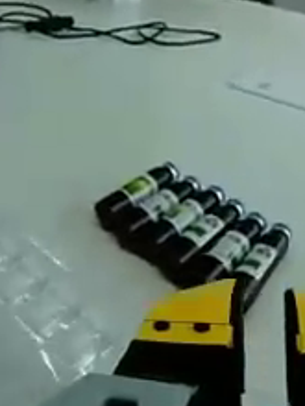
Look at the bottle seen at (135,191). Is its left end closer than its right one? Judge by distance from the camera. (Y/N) Y
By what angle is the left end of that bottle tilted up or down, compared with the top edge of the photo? Down by 30 degrees.
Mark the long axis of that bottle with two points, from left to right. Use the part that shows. (95,214) and (175,167)
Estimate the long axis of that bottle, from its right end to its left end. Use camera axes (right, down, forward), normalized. (-0.73, 0.47, -0.49)
